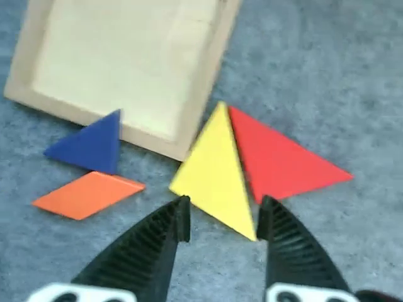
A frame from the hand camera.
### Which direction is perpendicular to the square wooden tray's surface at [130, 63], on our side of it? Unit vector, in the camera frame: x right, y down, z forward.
(-0.01, 0.08, -1.00)

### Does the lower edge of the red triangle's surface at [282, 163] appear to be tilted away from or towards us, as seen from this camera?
away

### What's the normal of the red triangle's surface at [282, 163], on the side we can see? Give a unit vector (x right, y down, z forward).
(-0.01, 0.10, -1.00)

